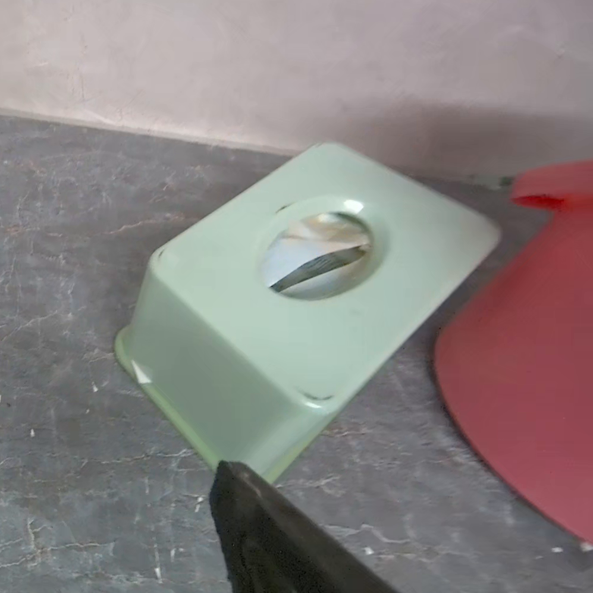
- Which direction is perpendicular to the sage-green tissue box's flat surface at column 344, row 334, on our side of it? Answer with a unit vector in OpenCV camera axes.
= [0.39, -0.59, -0.70]
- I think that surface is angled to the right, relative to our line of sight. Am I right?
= yes
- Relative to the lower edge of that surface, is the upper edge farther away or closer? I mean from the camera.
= farther away
